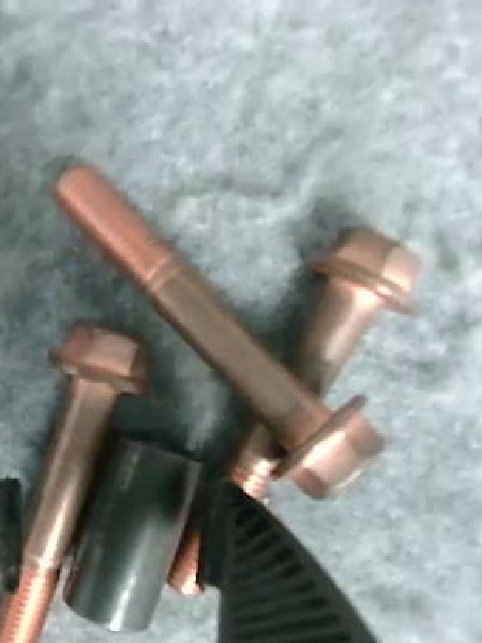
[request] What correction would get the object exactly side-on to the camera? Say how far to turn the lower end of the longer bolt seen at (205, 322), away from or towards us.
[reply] Turn it 4° away from us.
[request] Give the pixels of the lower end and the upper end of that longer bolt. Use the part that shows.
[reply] (352, 479) and (65, 172)
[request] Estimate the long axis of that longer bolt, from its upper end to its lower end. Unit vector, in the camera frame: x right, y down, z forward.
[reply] x=0.68, y=0.74, z=-0.04
